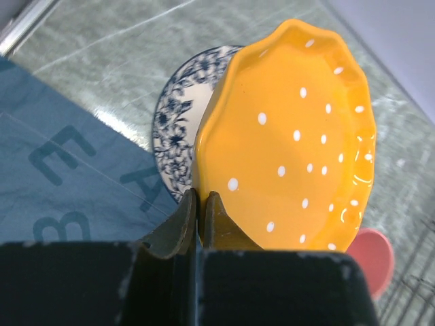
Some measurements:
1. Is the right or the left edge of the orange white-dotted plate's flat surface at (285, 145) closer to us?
left
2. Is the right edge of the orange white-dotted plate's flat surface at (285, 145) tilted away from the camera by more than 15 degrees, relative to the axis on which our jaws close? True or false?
true
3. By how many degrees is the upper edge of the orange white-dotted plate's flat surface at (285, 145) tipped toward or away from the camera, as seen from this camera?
toward by 7 degrees
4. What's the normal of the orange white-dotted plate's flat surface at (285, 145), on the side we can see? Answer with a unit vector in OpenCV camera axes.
(0.54, 0.13, -0.83)
